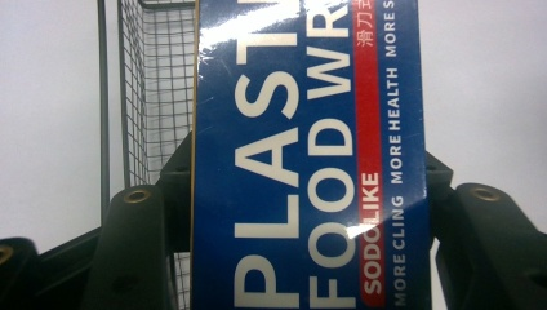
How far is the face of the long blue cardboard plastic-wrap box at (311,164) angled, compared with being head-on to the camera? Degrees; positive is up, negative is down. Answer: 5
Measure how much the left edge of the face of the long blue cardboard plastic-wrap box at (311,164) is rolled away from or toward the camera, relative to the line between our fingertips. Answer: 2 degrees away
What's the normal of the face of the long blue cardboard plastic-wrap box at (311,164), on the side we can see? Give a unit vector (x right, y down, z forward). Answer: [-0.03, -0.12, -0.99]
